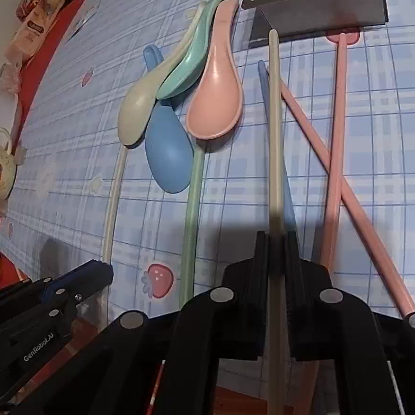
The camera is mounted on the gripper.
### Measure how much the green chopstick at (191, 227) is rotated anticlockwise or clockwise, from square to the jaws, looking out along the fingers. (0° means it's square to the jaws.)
Clockwise by 3°.

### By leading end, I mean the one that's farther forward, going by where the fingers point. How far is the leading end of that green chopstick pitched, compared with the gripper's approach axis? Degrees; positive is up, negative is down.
54

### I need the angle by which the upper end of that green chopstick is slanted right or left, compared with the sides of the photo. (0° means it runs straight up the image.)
Right by 6°.

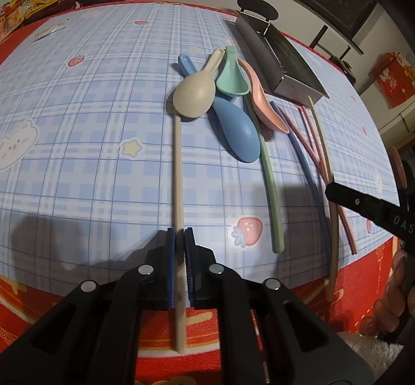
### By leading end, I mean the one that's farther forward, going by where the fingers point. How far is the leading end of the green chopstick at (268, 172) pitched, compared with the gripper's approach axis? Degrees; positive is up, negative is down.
58

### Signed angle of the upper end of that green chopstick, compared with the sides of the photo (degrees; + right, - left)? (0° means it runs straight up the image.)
-12

